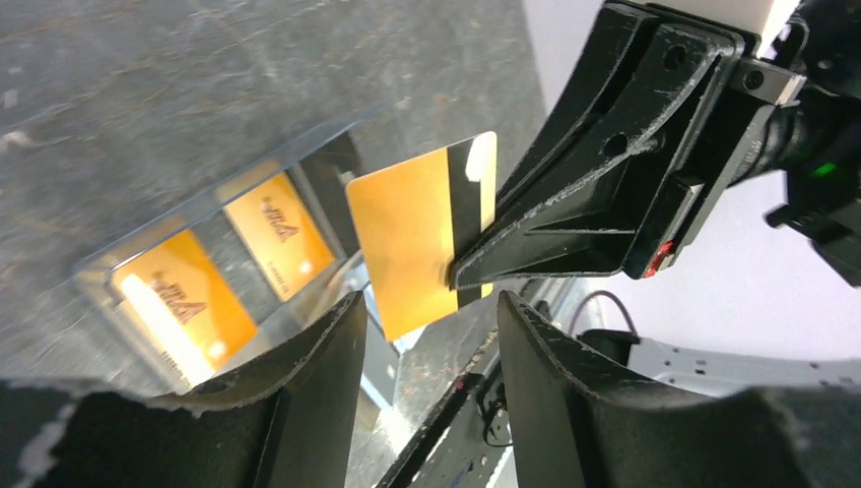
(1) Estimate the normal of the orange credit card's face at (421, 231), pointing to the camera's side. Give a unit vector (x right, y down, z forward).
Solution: (0.43, 0.55, -0.71)
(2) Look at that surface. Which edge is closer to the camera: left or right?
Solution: left
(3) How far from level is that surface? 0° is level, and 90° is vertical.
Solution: 39 degrees
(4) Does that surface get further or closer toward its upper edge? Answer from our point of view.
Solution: closer
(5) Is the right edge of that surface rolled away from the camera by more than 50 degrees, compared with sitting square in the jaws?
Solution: no
